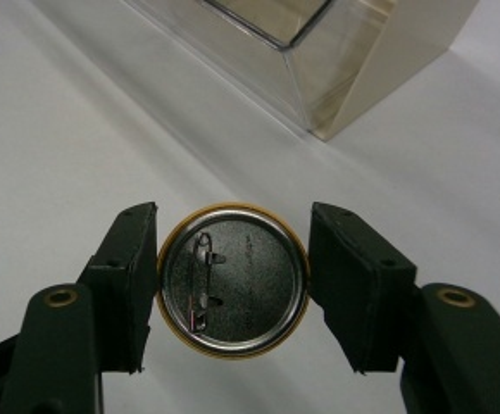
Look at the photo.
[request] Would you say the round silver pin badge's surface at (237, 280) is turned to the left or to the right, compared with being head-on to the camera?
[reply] right
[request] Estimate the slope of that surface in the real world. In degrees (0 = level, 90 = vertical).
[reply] 25°
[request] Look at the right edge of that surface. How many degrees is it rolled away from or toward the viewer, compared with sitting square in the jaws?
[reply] 3° away
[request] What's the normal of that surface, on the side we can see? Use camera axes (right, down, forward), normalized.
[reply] x=0.18, y=-0.12, z=-0.98
